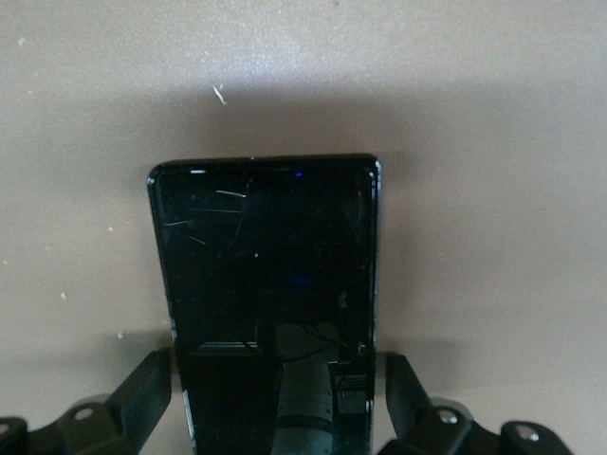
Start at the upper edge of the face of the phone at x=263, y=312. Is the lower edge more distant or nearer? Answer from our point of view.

more distant

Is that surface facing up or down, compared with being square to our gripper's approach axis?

down

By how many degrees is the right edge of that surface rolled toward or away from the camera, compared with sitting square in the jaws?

1° toward the camera

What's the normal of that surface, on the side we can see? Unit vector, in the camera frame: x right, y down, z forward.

x=-0.01, y=0.30, z=-0.95

